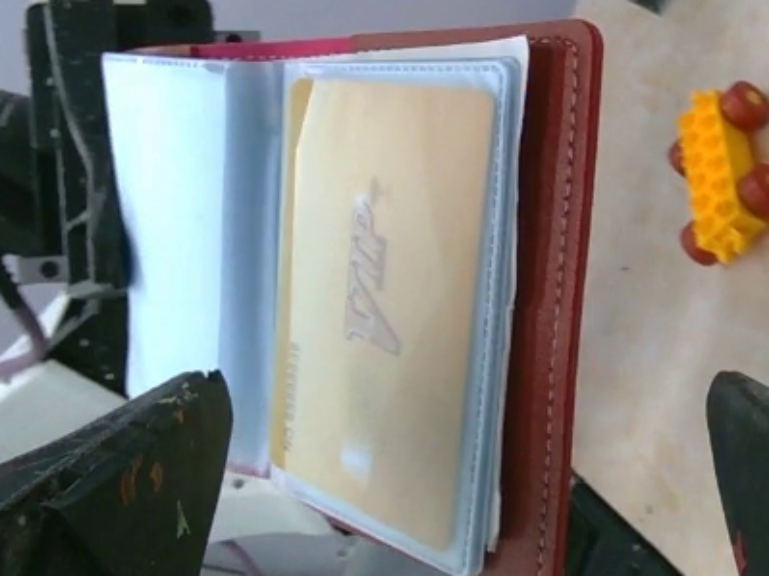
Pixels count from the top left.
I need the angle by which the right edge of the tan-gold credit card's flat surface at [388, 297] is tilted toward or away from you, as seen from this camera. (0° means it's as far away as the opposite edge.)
47° toward

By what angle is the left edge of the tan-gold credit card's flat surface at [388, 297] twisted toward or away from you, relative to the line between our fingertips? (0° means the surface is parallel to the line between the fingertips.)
41° away

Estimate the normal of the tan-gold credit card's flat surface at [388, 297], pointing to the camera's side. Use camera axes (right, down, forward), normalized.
x=-0.73, y=0.08, z=-0.67

